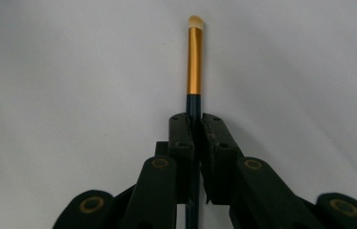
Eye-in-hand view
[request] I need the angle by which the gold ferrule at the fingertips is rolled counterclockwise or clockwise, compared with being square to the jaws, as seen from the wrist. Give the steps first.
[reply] Ends: upper (x=196, y=27); lower (x=193, y=94)
Axis, lower to upper (right, down, forward): x=0.04, y=-1.00, z=0.02
Fingers: x=-0.03, y=-0.31, z=0.95
Result: 2° clockwise.
